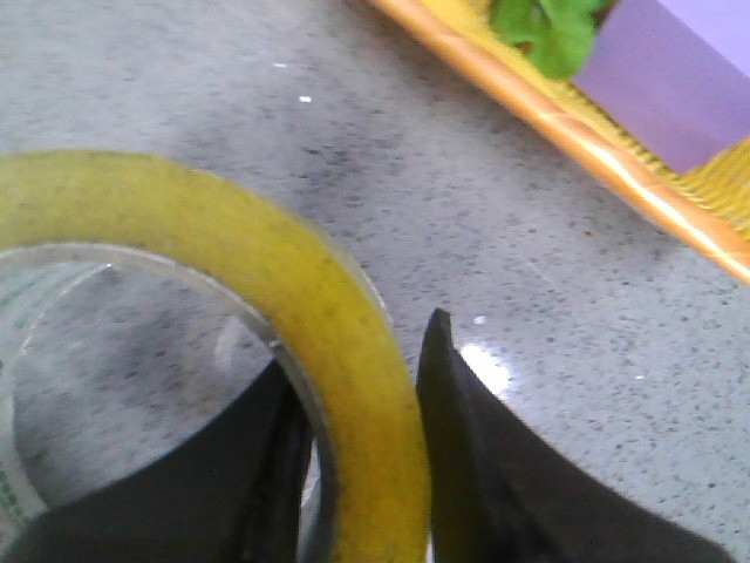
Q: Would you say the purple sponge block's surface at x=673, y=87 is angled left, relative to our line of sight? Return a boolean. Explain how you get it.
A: Normal (right, down, forward): x=-0.67, y=0.73, z=-0.15
Result: true
